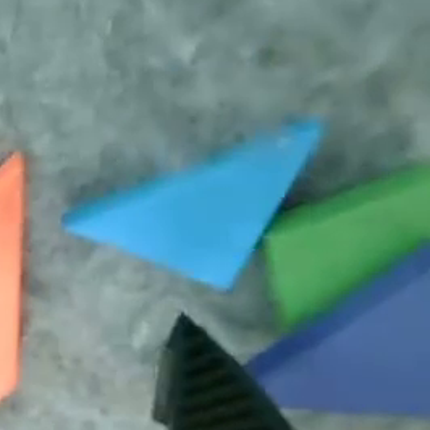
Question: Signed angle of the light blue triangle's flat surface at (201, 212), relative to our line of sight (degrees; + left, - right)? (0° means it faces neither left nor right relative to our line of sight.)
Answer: -13

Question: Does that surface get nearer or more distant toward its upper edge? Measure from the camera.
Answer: Nearer.

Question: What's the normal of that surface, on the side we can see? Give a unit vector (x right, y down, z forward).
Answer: [0.23, 0.27, -0.94]

